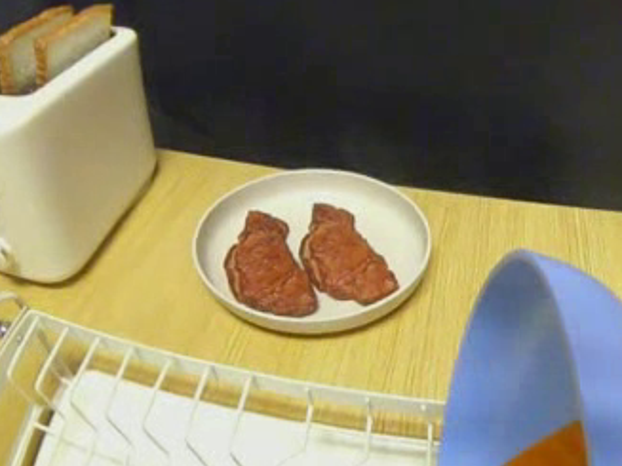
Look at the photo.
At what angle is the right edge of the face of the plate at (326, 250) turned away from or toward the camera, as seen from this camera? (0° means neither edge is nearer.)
Toward by 5°
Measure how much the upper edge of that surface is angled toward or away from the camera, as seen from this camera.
Away by 47°
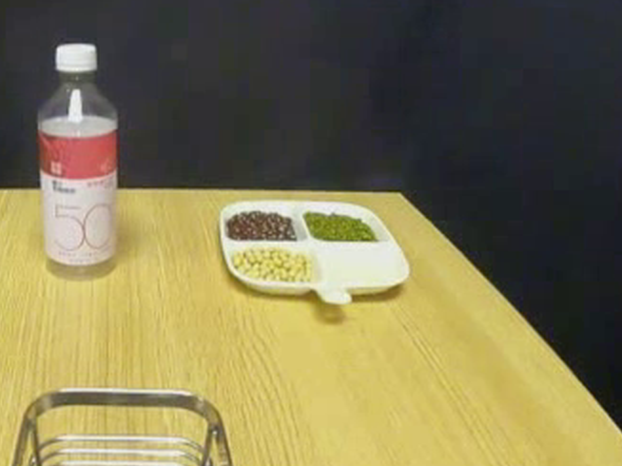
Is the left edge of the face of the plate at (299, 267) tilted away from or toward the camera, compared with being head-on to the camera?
Toward
